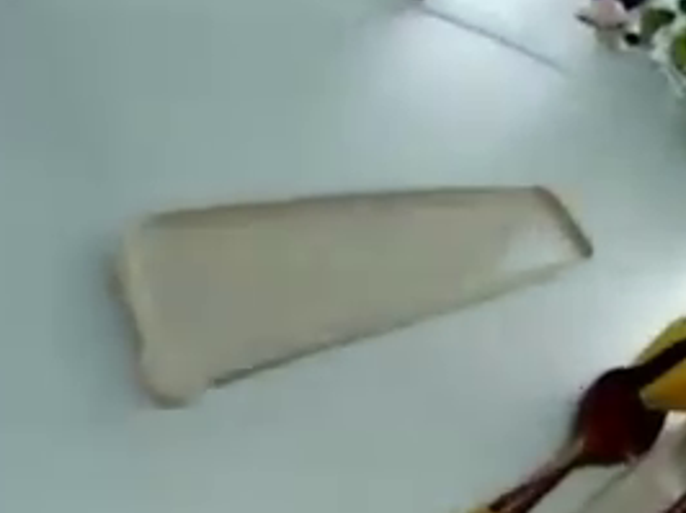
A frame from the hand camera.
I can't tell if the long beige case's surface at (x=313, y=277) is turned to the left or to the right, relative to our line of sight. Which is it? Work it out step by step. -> Normal (right, down, forward): (0.43, -0.61, -0.67)
Result: right
